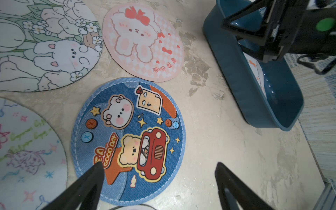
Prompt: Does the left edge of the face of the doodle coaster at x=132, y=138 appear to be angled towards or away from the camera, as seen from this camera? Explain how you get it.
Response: Normal (right, down, forward): x=0.46, y=-0.25, z=-0.85
Result: Towards

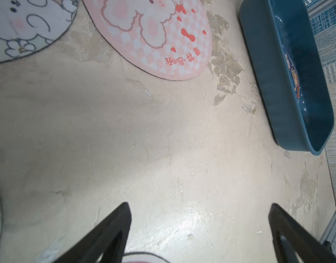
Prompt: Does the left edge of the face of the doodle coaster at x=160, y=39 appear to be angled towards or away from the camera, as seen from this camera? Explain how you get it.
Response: Normal (right, down, forward): x=0.39, y=-0.12, z=-0.91
Result: Towards

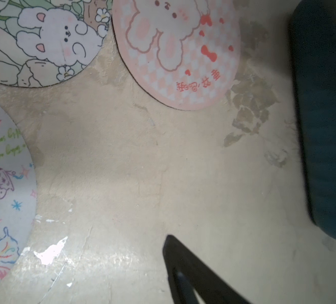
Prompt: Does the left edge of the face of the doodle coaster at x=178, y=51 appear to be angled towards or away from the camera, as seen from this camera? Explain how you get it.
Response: Normal (right, down, forward): x=0.65, y=0.00, z=-0.76
Result: Towards

